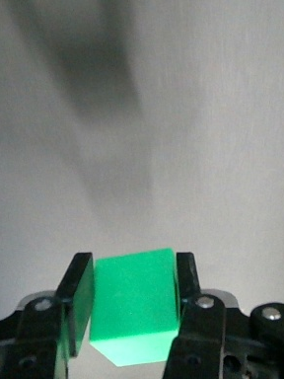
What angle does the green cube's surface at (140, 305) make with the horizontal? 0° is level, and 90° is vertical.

88 degrees.

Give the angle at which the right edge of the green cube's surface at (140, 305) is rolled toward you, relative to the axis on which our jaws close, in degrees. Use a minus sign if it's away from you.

8

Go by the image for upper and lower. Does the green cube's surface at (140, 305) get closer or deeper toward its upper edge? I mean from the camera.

Deeper.

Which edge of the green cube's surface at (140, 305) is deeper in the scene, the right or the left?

Left.

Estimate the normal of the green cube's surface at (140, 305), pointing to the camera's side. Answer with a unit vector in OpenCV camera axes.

[-0.19, -0.61, -0.77]

